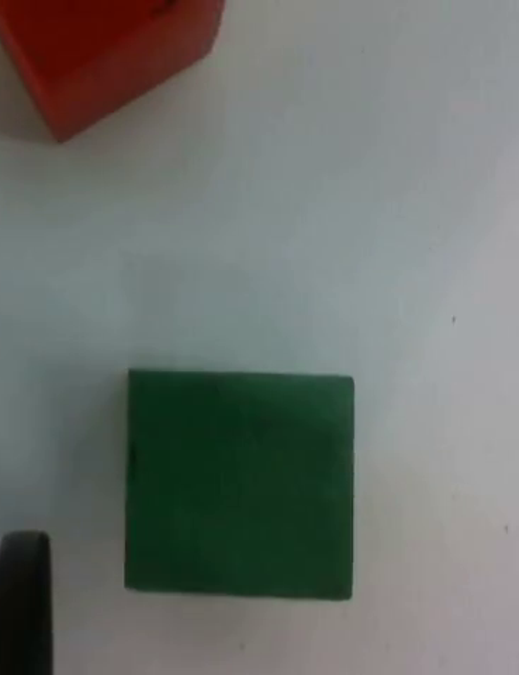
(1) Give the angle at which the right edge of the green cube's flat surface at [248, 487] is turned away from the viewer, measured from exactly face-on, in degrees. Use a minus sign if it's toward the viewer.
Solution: 6
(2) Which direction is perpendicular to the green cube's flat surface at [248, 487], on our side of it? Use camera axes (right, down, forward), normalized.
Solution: [0.12, -0.04, -0.99]
